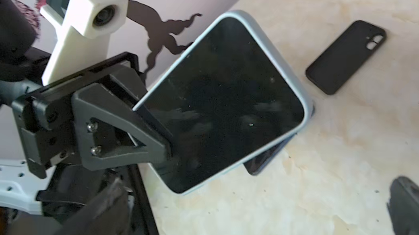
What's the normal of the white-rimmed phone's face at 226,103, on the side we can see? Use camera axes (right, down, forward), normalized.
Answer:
x=-0.56, y=0.49, z=-0.67
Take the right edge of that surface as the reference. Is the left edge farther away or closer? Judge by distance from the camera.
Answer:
Farther away
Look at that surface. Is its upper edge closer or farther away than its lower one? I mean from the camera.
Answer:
Closer
